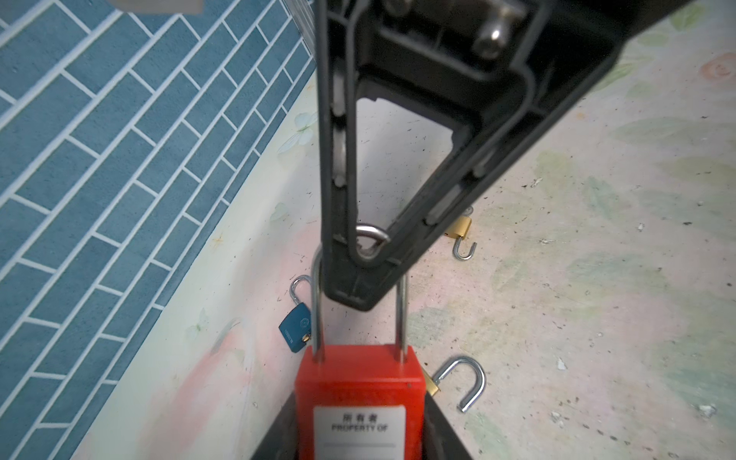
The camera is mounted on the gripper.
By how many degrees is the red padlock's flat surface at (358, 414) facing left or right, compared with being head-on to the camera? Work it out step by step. Normal (right, down, forward): x=0.04, y=0.00, z=-1.00
Result: Right by 1°
